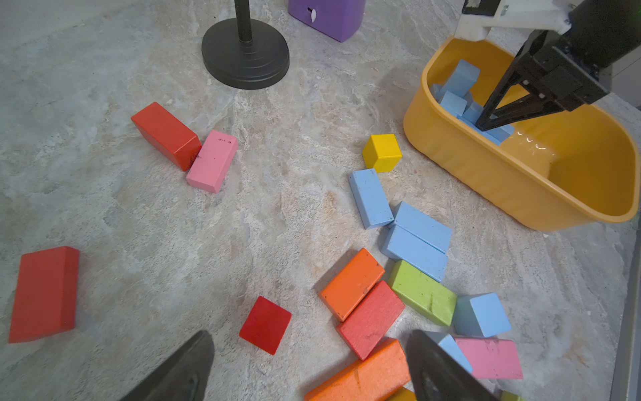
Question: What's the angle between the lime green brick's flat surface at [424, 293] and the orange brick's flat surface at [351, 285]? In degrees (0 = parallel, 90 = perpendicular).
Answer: 2°

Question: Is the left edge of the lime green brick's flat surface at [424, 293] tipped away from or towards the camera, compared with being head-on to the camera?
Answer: towards the camera

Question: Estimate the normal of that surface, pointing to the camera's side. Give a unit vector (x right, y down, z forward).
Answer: (0.18, -0.40, -0.90)

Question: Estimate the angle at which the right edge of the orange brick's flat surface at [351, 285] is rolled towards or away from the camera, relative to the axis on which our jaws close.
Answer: 7° away from the camera

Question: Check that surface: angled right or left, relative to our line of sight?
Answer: right

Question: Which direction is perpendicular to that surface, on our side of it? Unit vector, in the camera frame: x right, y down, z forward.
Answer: (0.16, -0.42, -0.90)

